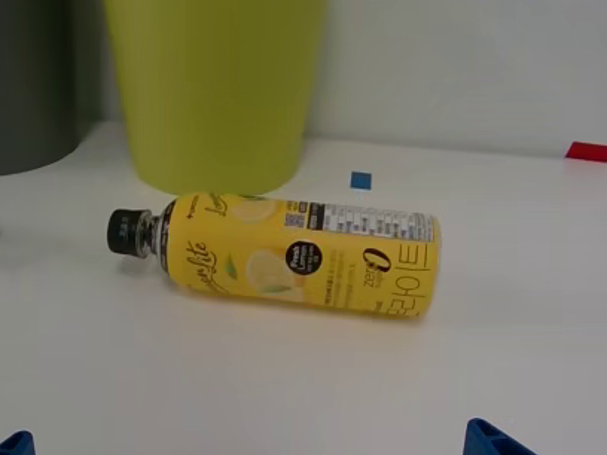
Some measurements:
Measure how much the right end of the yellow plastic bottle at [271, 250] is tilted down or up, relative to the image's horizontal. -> down by 7 degrees
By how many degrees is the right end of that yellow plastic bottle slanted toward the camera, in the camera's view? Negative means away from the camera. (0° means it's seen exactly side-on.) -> 7
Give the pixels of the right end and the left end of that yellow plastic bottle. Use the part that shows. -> [437, 270] and [108, 231]
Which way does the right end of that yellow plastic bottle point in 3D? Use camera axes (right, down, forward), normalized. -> x=0.99, y=0.12, z=-0.06
